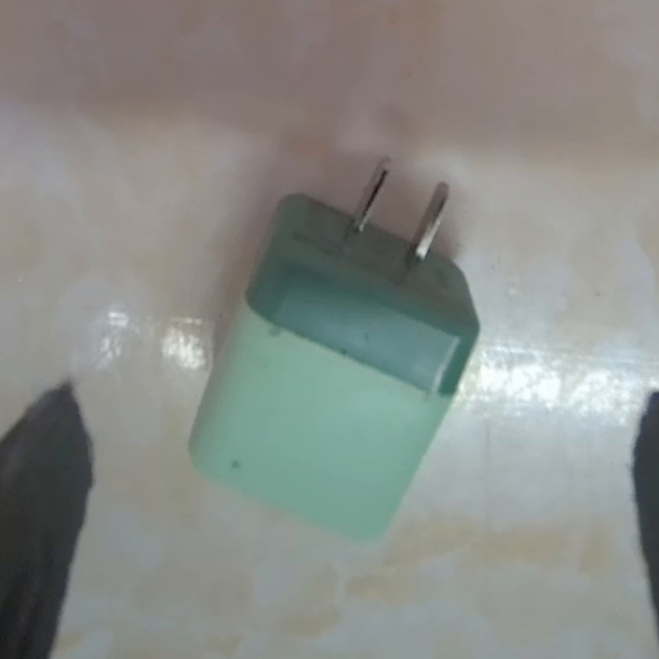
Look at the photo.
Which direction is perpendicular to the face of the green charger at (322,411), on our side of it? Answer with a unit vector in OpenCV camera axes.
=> (-0.04, 0.51, -0.86)
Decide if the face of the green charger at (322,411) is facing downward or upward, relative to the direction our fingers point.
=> upward
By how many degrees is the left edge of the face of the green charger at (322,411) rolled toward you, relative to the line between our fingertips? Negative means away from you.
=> -1
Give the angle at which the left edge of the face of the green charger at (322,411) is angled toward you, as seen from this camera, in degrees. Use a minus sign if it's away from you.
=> -3
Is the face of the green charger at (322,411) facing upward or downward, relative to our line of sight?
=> downward
